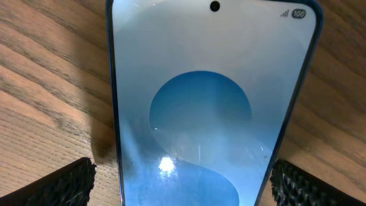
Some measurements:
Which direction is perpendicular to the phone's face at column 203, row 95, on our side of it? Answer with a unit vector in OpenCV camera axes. [-0.03, 0.40, -0.92]
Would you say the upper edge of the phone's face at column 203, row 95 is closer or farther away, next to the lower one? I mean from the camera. Closer.
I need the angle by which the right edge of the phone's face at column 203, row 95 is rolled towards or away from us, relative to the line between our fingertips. Towards us by 1°.
